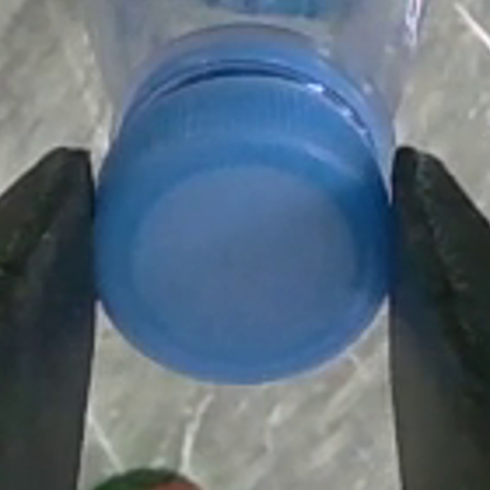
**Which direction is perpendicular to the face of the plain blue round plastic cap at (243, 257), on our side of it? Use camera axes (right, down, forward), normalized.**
[0.03, 0.48, -0.88]

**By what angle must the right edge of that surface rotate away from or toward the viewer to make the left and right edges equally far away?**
Turn it toward the viewer by 2°.

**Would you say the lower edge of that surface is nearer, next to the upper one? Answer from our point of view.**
No.

